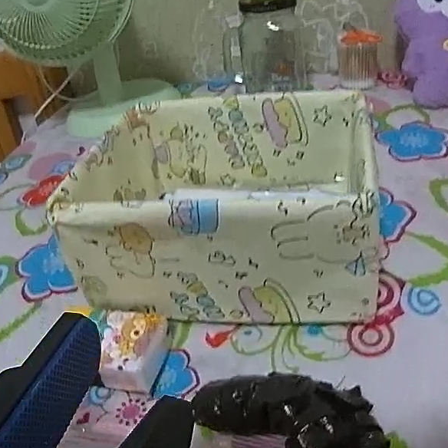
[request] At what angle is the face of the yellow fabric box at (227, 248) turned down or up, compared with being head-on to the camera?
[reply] down by 43 deg
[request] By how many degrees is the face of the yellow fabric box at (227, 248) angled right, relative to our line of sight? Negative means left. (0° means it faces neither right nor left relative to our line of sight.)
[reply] -13
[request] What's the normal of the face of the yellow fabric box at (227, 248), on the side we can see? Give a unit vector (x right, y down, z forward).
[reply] x=-0.17, y=0.63, z=-0.76
